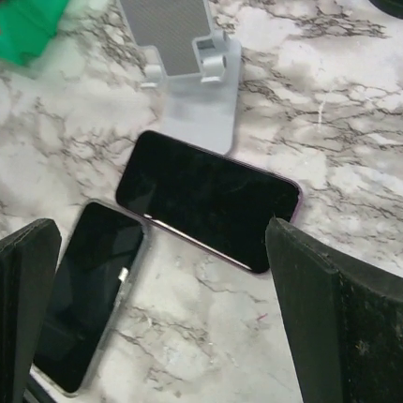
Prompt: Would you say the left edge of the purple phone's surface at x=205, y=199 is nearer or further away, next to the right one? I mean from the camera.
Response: Further away

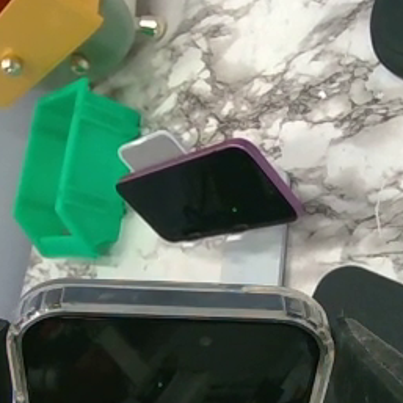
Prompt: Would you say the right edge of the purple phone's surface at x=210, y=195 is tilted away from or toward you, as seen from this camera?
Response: Toward me

